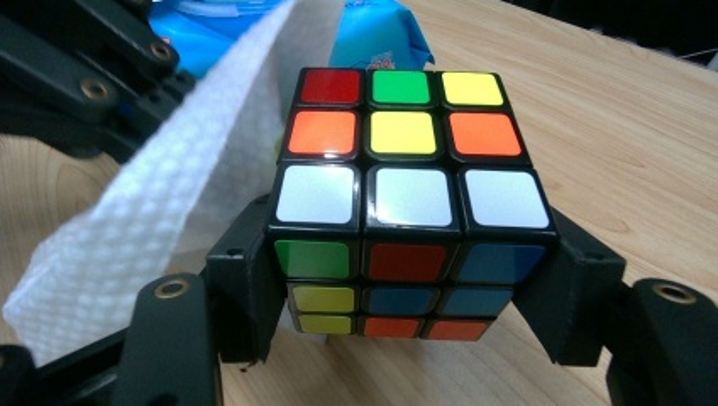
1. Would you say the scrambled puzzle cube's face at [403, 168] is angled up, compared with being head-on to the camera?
yes
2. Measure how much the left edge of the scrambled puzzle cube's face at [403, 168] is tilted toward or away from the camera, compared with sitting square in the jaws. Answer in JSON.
{"direction": "toward", "degrees": 1}
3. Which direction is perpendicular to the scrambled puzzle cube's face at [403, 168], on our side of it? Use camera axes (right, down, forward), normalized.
x=0.03, y=-0.53, z=-0.85
